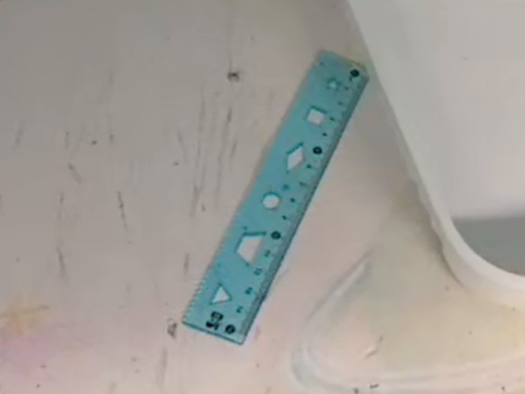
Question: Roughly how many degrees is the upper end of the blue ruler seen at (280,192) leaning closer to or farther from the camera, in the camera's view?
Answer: Farther by 21 degrees

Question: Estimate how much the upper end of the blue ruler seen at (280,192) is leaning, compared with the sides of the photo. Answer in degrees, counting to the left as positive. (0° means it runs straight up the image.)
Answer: -26

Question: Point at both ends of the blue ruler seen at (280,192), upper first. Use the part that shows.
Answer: (346,58) and (211,336)

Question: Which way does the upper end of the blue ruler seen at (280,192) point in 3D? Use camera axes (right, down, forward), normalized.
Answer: [0.41, -0.85, 0.34]

